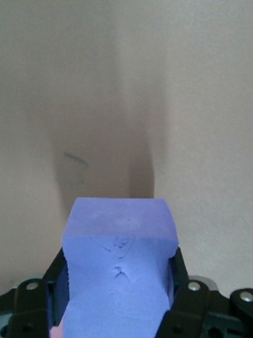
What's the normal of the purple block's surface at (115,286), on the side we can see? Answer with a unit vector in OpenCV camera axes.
x=0.02, y=0.20, z=-0.98
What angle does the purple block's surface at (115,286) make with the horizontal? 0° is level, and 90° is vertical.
5 degrees
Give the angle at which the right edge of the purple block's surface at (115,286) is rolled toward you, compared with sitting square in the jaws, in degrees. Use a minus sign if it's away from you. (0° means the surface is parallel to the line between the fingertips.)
-3
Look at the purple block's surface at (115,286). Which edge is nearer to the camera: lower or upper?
Upper
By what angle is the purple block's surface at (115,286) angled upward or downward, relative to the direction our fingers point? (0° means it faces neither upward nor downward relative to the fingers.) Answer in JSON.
{"direction": "down", "degrees": 6}
